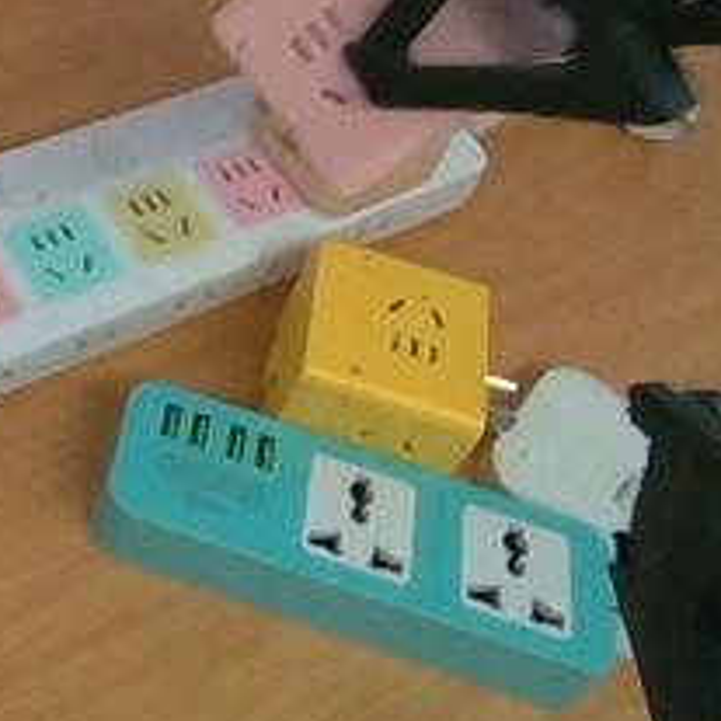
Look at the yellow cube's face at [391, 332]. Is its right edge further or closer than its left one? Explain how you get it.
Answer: Normal (right, down, forward): [0.33, -0.51, -0.80]
Result: further
